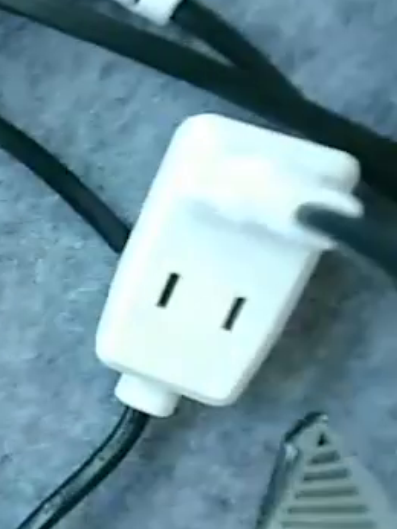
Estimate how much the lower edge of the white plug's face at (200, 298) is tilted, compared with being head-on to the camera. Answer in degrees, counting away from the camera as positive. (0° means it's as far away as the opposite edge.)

10

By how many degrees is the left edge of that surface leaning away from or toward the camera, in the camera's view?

Toward by 5 deg.

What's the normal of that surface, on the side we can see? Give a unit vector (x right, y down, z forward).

[0.08, 0.13, -0.99]

